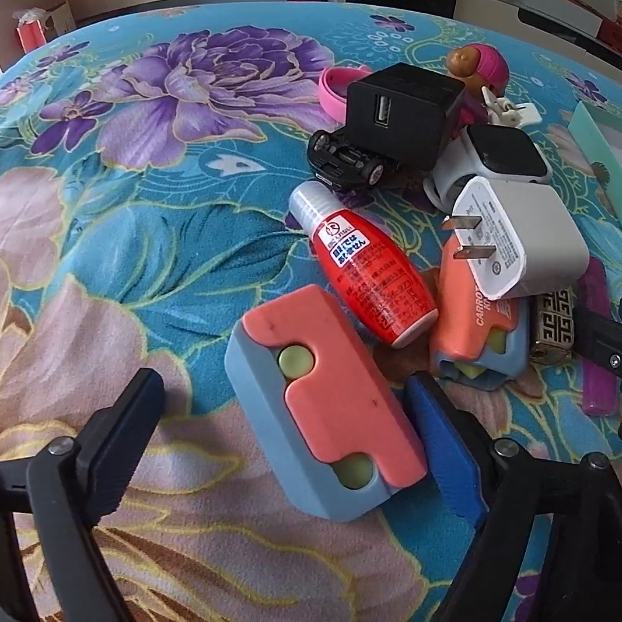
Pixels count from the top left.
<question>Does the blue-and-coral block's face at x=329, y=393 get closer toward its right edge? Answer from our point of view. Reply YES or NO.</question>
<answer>NO</answer>
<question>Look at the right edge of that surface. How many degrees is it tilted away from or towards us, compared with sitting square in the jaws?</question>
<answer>1 deg away</answer>
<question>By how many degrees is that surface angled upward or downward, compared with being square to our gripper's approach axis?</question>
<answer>44 deg up</answer>
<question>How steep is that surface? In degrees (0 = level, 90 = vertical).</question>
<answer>3 deg</answer>
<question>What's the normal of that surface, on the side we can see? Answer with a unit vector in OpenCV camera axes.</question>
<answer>(0.11, -0.39, -0.91)</answer>
